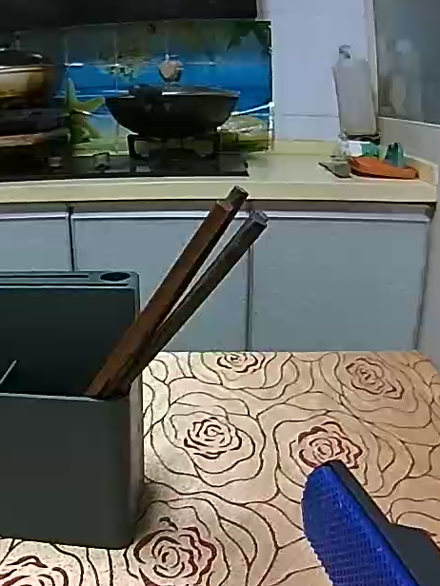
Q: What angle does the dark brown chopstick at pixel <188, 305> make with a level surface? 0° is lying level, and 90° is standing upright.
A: 52 degrees.
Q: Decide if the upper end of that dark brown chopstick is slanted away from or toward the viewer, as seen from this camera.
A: Toward.
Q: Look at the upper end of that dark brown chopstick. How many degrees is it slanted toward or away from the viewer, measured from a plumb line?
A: Toward by 17 degrees.
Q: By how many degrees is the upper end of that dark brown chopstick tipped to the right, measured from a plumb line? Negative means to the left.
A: 35
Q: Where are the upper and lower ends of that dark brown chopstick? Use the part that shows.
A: <263, 214> and <111, 395>
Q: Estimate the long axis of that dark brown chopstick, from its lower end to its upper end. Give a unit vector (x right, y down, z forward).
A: (0.59, -0.67, -0.45)
